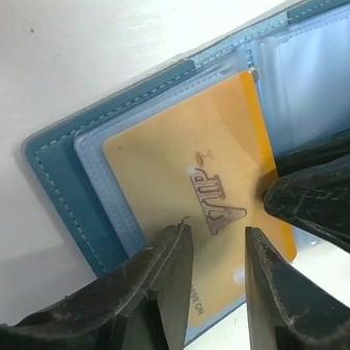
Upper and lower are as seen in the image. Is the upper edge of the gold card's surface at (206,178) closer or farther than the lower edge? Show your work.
Normal (right, down, forward): (0.43, 0.28, -0.86)
Result: closer
